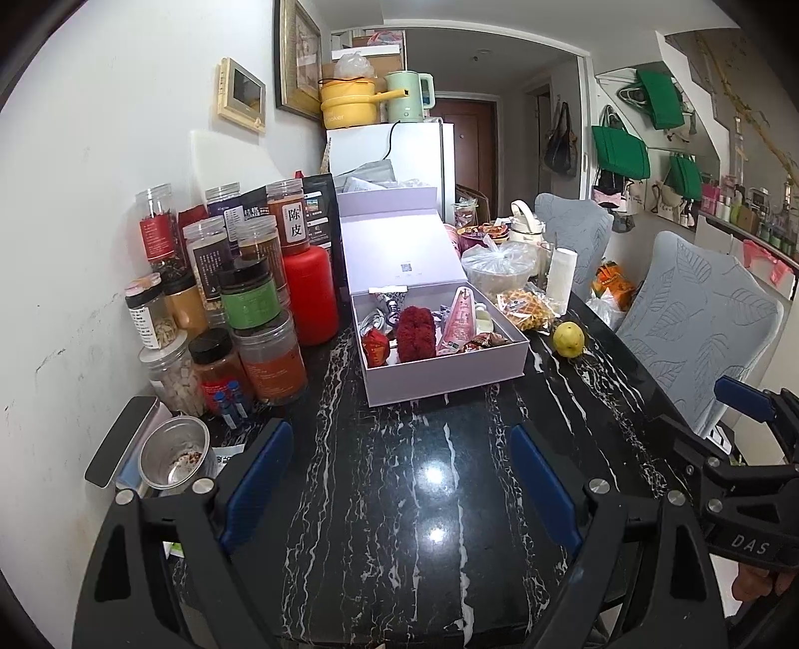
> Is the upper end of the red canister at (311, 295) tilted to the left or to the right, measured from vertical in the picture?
To the left.
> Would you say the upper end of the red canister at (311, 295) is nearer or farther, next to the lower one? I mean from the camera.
Nearer.
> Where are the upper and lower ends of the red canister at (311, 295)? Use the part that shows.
(304, 246) and (320, 344)
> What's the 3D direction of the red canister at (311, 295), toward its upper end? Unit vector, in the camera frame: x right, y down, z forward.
(-0.05, -0.90, -0.44)
